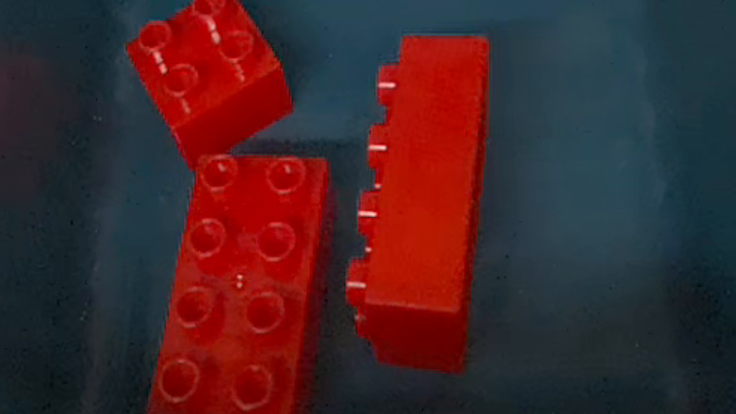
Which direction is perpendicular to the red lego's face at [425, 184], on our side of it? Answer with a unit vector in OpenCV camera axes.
x=-0.11, y=-0.49, z=-0.86
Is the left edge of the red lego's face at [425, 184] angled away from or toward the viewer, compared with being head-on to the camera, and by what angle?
Away by 4 deg.
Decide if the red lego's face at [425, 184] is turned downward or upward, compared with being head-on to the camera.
Up.
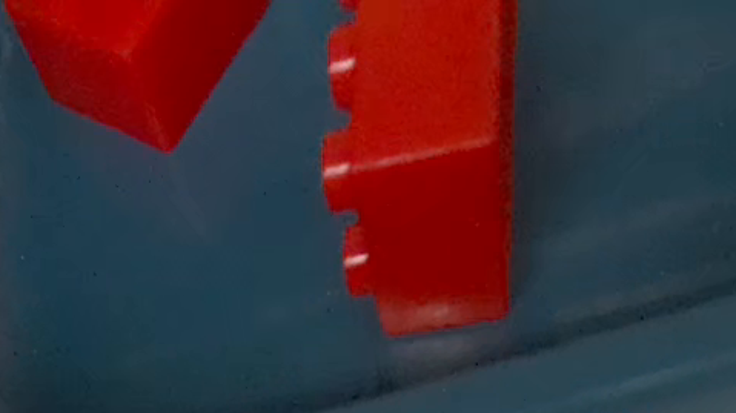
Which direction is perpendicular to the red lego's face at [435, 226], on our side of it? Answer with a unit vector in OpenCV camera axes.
x=-0.07, y=0.72, z=-0.69
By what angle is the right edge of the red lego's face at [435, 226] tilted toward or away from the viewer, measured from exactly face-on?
Toward by 4 deg.
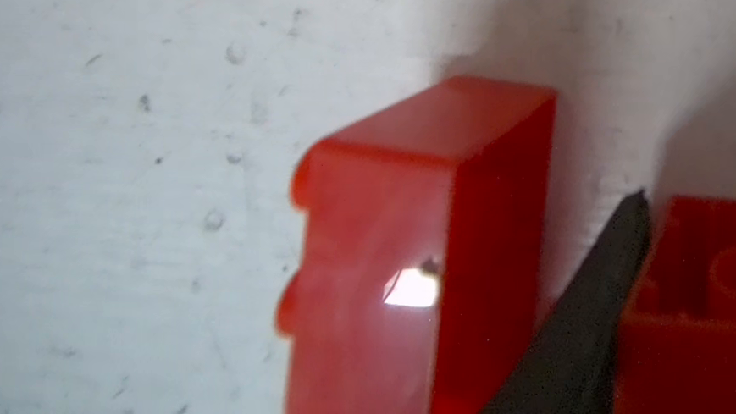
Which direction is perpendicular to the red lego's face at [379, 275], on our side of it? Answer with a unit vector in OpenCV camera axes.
x=-0.57, y=0.33, z=-0.75
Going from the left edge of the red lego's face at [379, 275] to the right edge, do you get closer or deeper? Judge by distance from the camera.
Closer.
